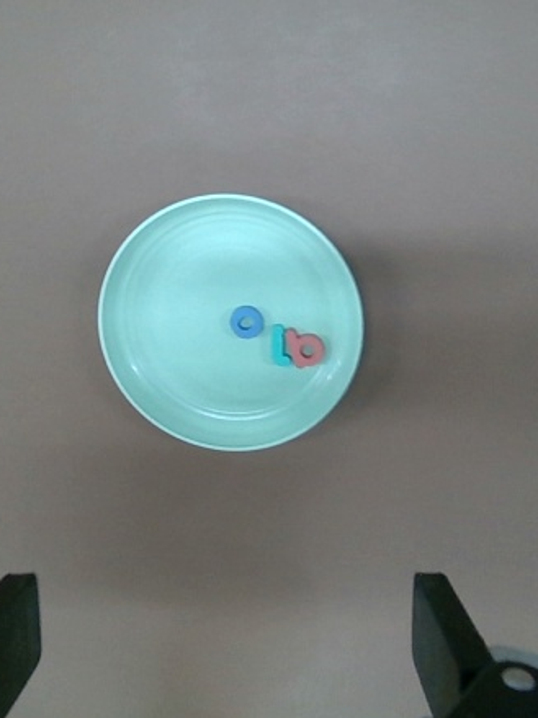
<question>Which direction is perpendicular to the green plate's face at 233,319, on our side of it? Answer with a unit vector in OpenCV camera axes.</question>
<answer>(-0.06, 0.30, -0.95)</answer>
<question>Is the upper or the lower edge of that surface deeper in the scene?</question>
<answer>The lower edge</answer>
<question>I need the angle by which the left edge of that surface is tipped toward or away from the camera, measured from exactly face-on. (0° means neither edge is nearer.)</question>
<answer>Away from the camera by 7 degrees</answer>
